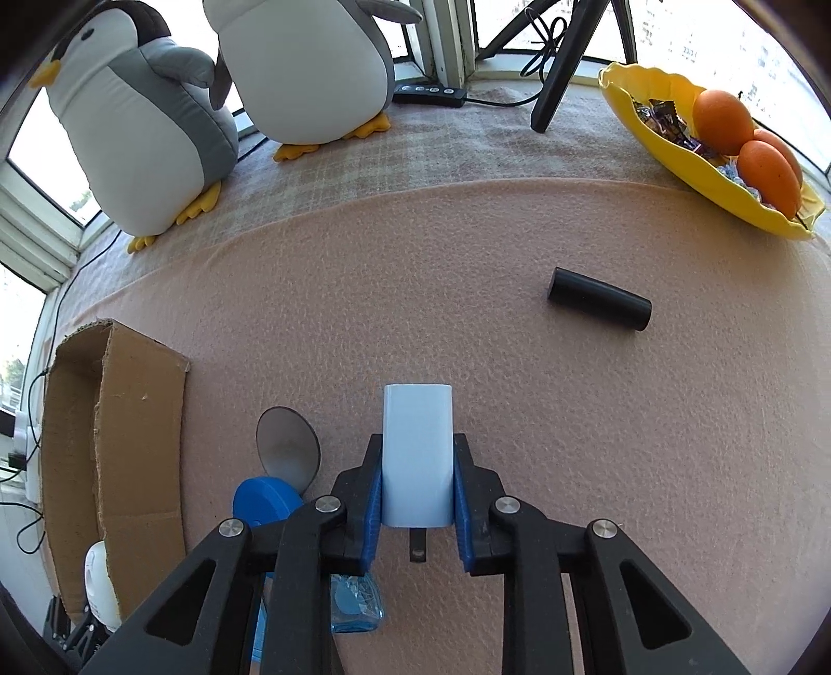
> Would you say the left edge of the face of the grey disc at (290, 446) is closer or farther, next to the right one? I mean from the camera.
Farther.
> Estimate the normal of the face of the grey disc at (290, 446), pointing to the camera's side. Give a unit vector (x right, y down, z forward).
x=-0.21, y=-0.24, z=-0.95
